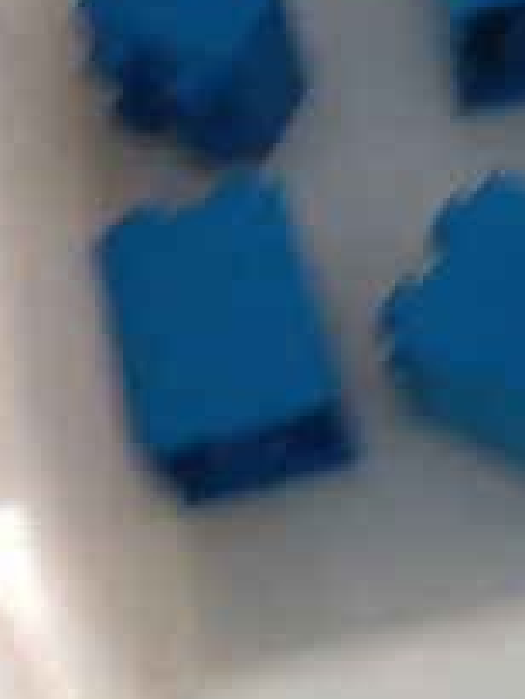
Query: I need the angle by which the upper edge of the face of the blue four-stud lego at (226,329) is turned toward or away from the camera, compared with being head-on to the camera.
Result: away from the camera by 23 degrees
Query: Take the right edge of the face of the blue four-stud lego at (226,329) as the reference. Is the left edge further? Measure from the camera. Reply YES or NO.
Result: YES
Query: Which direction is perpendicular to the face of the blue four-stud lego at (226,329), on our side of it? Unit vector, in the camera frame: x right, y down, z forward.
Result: (-0.20, -0.37, -0.91)
